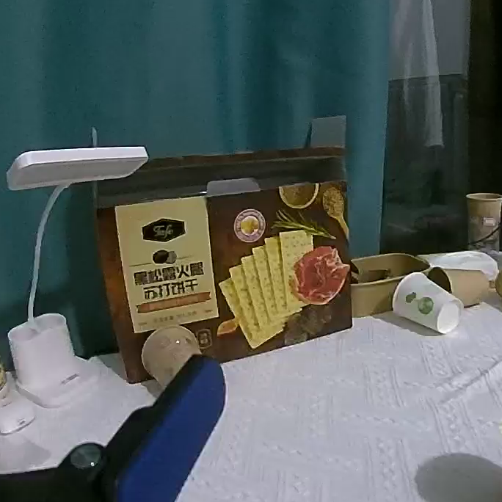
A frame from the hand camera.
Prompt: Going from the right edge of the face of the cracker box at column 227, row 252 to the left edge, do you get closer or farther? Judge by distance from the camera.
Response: Closer

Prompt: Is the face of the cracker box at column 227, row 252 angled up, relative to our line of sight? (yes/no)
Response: No

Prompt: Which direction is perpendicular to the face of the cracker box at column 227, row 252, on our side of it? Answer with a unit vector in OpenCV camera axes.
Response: x=0.34, y=0.20, z=-0.92

